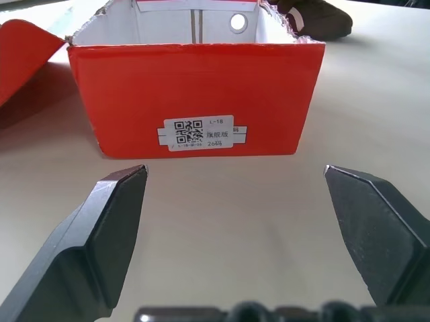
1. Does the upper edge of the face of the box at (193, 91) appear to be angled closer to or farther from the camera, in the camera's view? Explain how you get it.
Normal (right, down, forward): [0.05, 0.69, -0.72]
Result: closer
